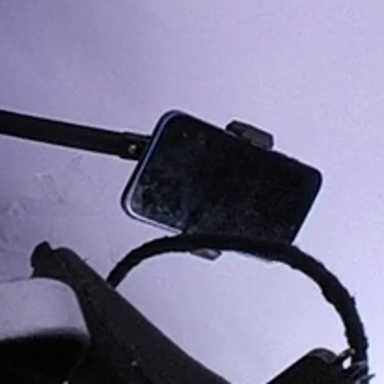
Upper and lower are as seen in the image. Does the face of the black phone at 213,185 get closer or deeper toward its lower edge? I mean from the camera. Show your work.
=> Normal (right, down, forward): (0.39, 0.39, -0.83)
Result: deeper
